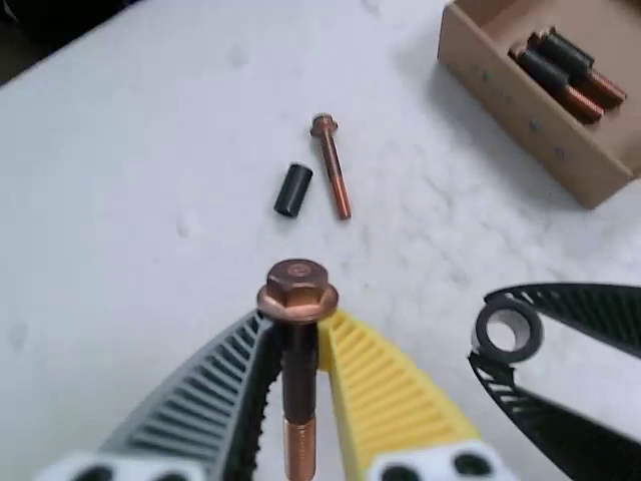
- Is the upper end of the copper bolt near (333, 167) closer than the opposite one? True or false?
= false
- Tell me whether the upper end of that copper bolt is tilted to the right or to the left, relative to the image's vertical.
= to the left
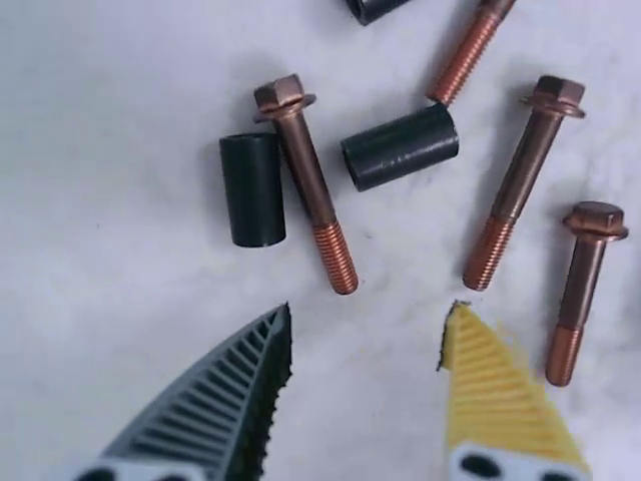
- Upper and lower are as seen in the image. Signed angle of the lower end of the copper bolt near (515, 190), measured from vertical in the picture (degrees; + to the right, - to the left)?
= -23
